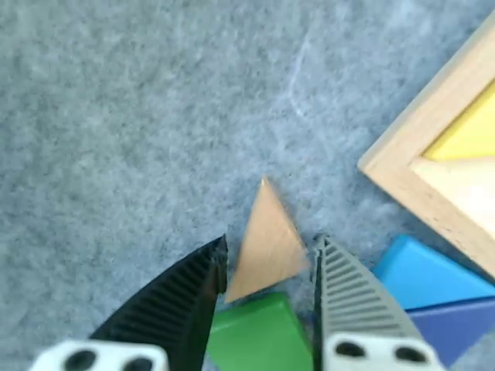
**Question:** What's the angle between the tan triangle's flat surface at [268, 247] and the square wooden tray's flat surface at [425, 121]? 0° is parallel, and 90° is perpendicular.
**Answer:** 9 deg

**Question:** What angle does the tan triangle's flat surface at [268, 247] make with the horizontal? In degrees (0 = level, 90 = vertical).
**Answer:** 6 deg

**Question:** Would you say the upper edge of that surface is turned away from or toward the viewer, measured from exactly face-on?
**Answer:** Toward

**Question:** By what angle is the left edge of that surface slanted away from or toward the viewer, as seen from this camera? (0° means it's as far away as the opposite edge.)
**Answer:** 6 deg away

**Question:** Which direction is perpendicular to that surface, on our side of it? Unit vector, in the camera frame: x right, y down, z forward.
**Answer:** x=-0.15, y=0.28, z=-0.95

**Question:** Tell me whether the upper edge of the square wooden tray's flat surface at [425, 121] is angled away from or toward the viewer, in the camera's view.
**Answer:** Toward

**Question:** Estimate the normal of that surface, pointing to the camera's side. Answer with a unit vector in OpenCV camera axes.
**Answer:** x=-0.06, y=0.40, z=-0.91

